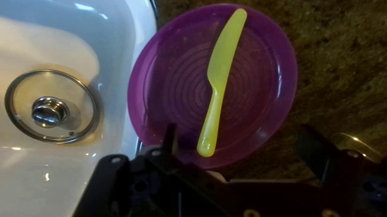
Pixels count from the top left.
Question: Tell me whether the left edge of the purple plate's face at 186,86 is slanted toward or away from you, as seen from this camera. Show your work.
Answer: Normal (right, down, forward): (0.24, 0.41, -0.88)
Result: toward me

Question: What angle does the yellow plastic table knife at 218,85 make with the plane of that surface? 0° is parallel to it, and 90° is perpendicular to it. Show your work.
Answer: Ends: upper 232,6; lower 205,157
Axis, lower to upper (right, down, forward): (0.13, -0.92, -0.37)
Other normal: (0.24, 0.41, -0.88)
Result: 1°

